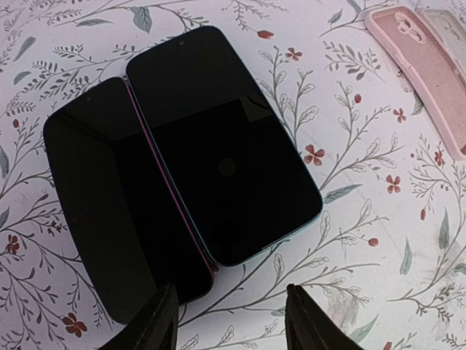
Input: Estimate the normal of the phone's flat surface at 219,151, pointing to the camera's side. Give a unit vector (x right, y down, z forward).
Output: [0.03, -0.16, -0.99]
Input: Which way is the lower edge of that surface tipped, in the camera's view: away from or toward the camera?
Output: Toward
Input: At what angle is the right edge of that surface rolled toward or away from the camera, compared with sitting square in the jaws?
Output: 1 deg away
